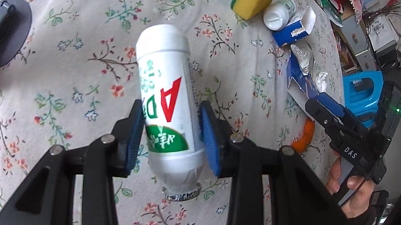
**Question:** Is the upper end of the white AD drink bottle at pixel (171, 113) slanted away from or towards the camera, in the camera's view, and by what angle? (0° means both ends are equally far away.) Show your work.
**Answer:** Ends: upper (160, 24); lower (183, 200)
Axis, lower to upper (right, down, forward): [-0.15, -0.99, 0.02]
Result: Away by 3 degrees

